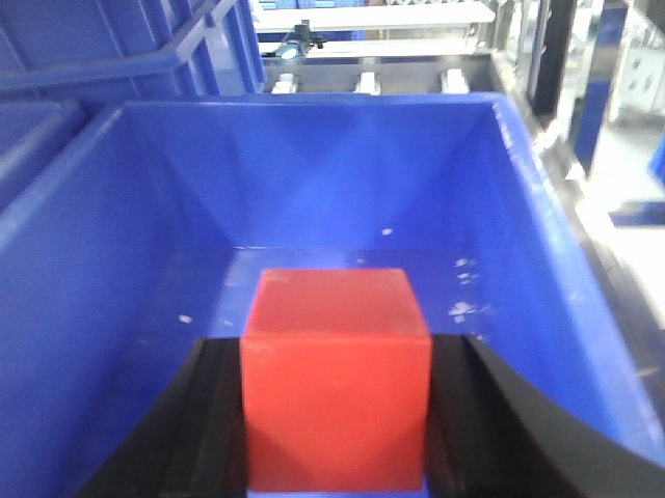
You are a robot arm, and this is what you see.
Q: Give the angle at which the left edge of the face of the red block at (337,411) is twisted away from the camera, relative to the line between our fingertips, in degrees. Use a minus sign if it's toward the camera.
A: -1
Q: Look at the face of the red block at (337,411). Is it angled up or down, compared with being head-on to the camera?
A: Down
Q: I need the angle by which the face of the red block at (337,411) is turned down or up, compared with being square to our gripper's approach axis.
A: 1 degree up
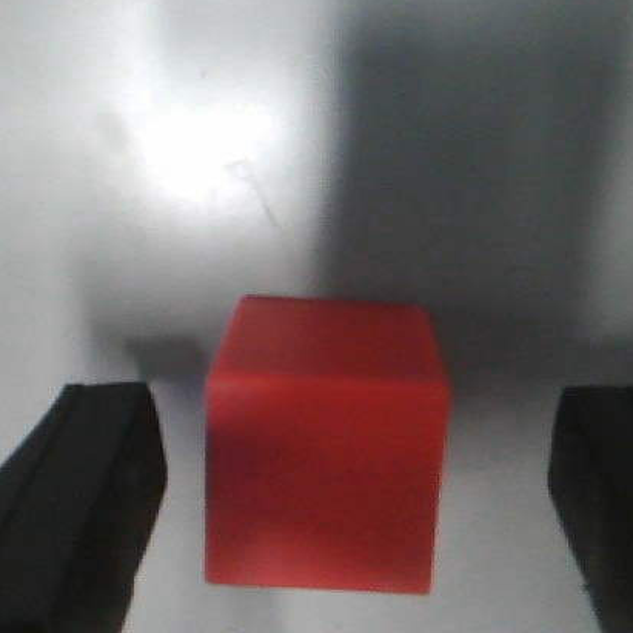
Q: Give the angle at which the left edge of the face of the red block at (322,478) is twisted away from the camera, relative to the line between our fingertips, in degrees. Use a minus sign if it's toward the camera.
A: 4
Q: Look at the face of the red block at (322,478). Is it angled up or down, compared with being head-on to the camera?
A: Down
